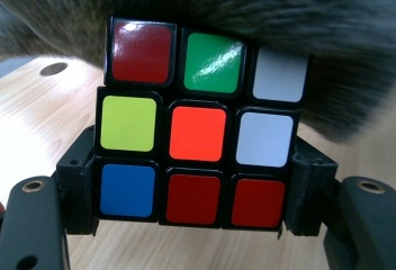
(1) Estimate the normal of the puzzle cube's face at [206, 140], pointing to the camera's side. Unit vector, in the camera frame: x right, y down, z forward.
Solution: [0.15, 0.13, -0.98]
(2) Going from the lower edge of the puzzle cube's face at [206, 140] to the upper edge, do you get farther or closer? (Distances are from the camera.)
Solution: Closer.
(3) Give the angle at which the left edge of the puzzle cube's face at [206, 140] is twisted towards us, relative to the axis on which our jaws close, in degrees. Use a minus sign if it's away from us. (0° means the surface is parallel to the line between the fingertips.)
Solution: -1
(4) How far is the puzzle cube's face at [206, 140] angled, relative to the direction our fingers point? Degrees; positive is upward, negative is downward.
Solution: 10
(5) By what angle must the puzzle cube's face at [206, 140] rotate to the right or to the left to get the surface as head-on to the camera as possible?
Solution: Turn it to the left by 11°.
